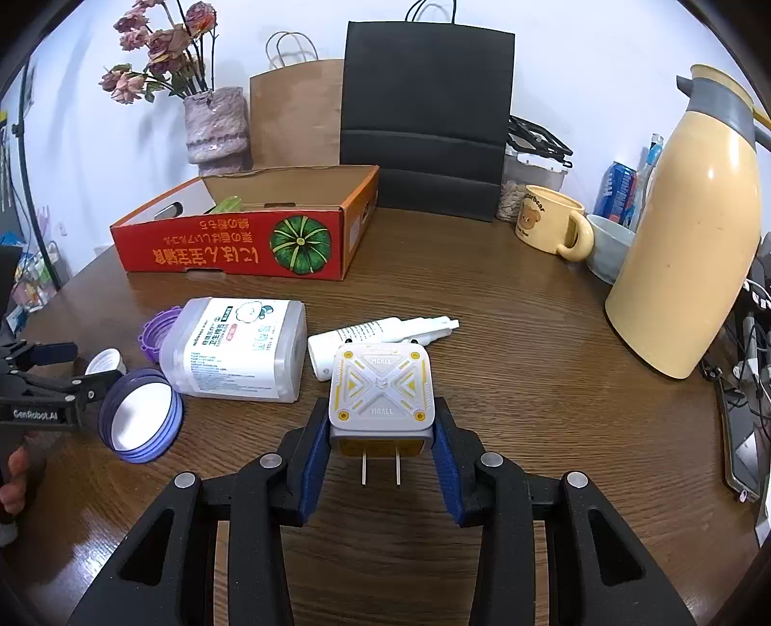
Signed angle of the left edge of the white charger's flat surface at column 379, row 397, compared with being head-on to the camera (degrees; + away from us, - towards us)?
1
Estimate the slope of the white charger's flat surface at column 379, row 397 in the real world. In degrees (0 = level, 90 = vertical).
9 degrees
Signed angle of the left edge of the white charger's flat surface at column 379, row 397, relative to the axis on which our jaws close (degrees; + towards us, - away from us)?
-1
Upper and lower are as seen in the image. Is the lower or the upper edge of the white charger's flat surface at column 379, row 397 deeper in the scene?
upper
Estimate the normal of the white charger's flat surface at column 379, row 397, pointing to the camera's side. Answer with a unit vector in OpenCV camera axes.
(0.00, -0.68, -0.73)
